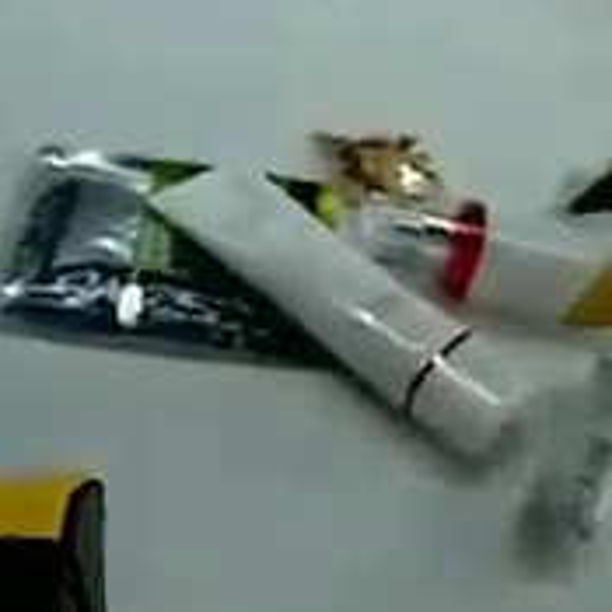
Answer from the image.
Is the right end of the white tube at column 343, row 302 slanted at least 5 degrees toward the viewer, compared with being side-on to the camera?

yes

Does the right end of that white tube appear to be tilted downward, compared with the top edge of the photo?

yes

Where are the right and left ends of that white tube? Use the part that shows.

column 512, row 433 and column 182, row 161

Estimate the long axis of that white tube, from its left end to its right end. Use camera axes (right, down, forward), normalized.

x=0.66, y=0.57, z=-0.49

